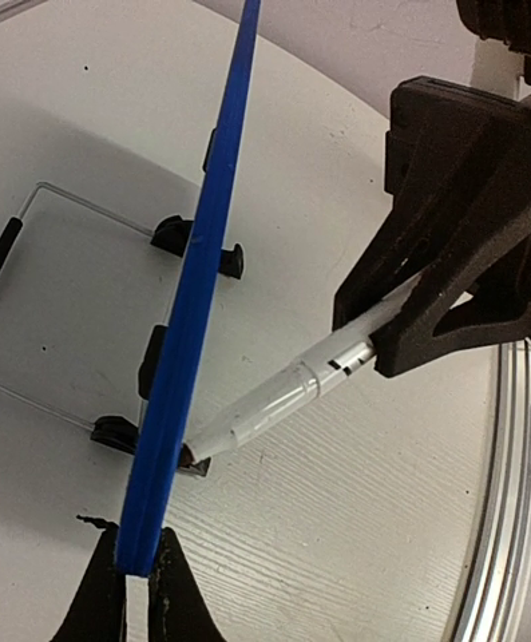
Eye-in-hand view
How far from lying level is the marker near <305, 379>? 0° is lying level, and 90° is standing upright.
13°

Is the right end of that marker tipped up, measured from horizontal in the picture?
yes

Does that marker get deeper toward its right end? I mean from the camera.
yes

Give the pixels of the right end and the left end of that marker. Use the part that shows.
<422, 285> and <181, 463>

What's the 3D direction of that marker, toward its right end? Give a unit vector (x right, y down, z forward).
[0.76, -0.48, 0.43]

